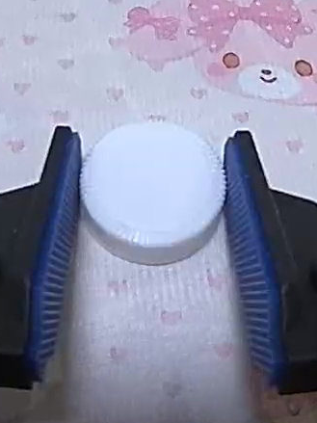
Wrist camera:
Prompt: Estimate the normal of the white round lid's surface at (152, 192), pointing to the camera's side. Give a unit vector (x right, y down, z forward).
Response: x=0.07, y=-0.37, z=-0.92

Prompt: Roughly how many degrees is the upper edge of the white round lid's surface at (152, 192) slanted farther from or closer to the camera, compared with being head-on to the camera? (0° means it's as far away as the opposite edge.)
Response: 24° farther.

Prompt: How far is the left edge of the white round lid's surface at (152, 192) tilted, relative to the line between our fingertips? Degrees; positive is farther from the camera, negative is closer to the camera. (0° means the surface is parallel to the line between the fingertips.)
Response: -3

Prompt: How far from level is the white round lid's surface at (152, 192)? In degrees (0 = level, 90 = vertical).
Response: 2°.

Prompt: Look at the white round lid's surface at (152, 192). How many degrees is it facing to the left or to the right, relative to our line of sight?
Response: 4° right.

